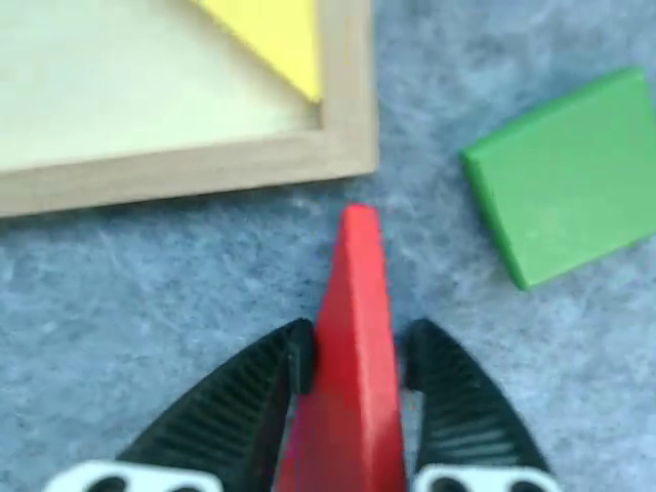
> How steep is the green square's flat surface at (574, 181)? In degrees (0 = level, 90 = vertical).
2°
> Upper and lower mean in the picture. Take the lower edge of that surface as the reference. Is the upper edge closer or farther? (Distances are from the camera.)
Closer
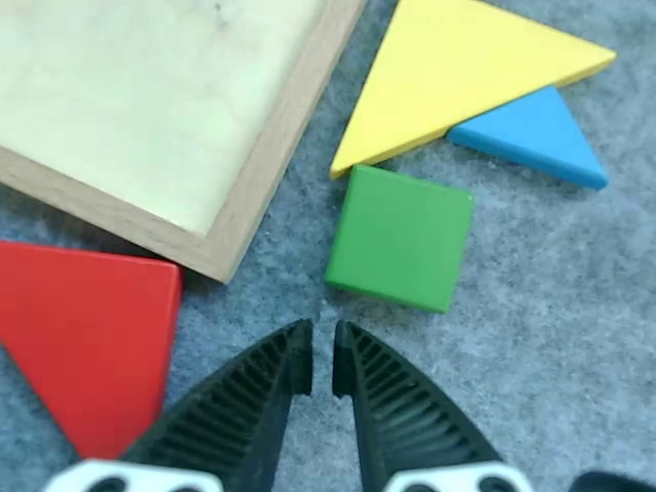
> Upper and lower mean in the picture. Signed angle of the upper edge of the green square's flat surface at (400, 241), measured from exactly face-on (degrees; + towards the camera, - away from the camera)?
-8
